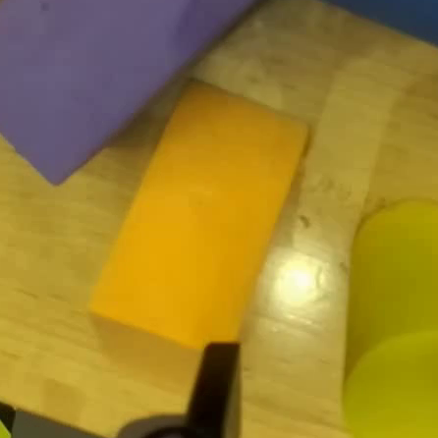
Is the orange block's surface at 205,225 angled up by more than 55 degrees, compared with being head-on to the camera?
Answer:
Nope.
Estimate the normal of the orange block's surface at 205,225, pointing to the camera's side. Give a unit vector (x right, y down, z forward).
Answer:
x=0.02, y=-0.54, z=-0.84
